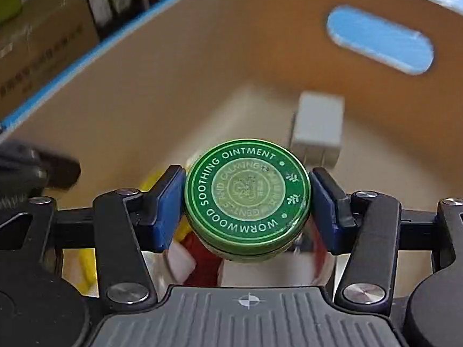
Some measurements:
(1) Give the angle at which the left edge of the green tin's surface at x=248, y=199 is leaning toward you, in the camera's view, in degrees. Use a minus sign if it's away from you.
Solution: -3
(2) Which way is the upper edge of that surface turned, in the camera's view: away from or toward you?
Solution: away
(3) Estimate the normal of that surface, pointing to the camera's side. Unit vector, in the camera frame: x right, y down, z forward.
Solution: [-0.08, -0.44, -0.89]
